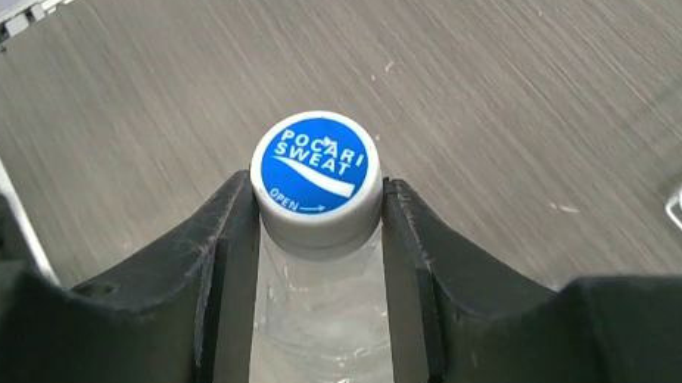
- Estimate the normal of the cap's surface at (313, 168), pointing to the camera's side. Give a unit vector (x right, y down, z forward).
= [-0.05, -0.39, -0.92]
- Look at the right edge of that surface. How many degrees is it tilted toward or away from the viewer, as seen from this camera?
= 6° toward the viewer
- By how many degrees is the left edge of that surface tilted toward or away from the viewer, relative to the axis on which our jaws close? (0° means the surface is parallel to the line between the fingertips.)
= 4° away from the viewer
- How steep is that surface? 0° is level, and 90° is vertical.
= 11°
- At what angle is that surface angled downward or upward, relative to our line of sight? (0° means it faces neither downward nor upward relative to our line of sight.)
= 25° upward
